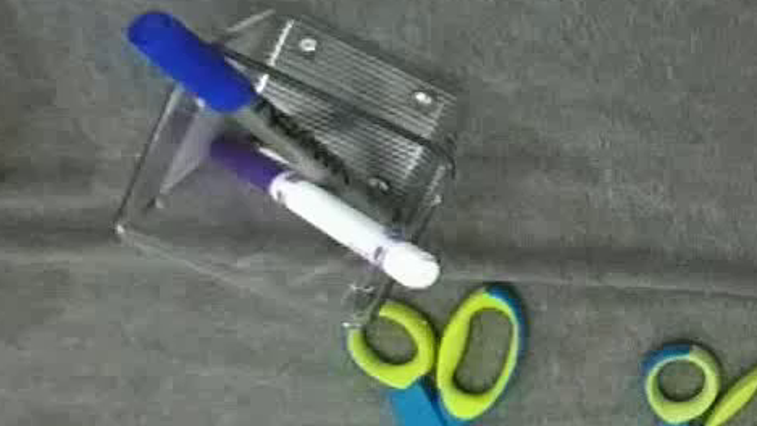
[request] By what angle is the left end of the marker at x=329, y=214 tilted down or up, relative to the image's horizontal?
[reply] up by 33°
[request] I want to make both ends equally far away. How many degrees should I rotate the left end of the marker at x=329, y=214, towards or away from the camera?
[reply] turn it towards the camera by 50°
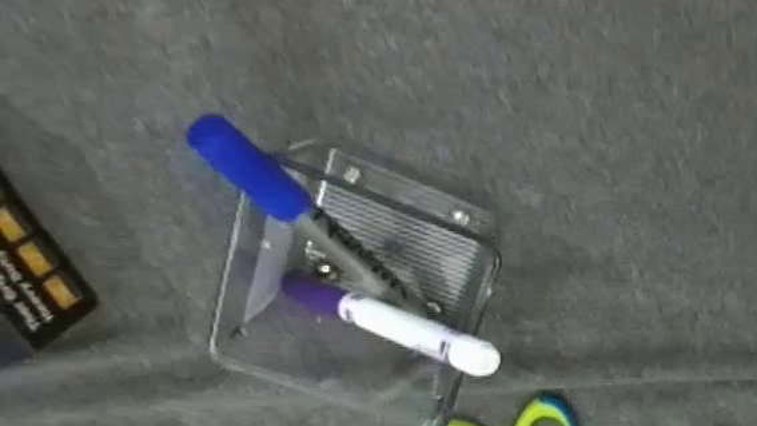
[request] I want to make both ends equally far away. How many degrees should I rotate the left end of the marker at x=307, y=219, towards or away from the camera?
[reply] turn it away from the camera by 40°
